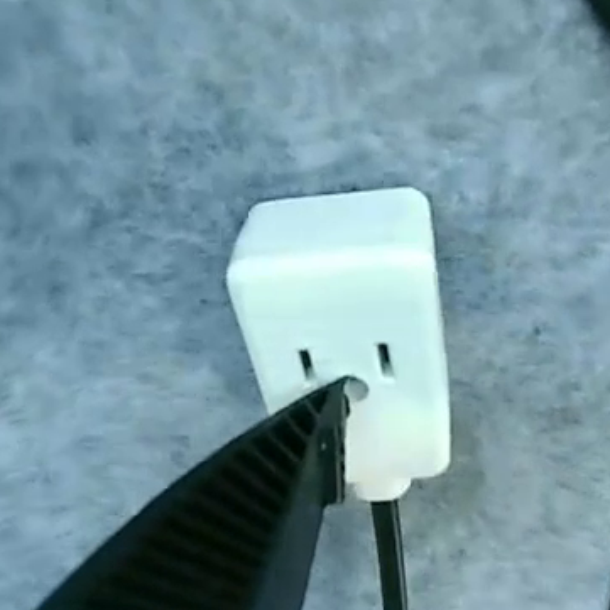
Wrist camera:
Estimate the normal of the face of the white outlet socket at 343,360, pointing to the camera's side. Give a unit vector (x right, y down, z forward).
(-0.05, 0.60, -0.80)
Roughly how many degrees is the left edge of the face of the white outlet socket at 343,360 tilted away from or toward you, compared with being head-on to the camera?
0 degrees
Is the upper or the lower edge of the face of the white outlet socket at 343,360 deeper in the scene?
the lower edge
